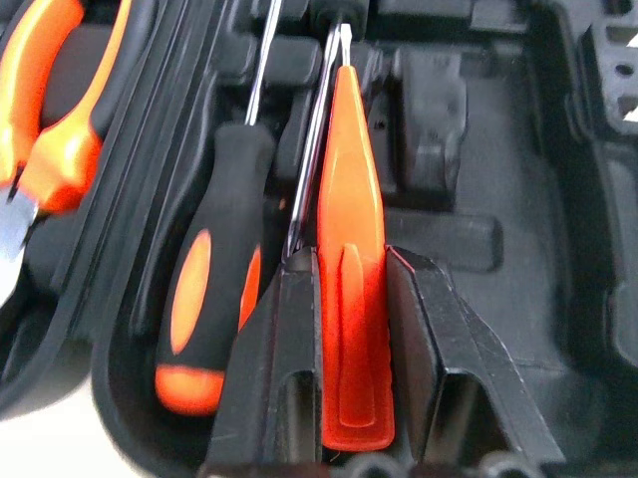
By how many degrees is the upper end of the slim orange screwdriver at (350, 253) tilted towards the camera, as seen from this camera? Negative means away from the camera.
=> -16
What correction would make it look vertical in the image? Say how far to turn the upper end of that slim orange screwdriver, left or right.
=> turn it right by 1°
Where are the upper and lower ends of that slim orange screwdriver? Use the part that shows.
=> (345, 63) and (355, 450)
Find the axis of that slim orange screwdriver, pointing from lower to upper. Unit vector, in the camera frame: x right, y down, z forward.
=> [0.00, -0.97, 0.26]
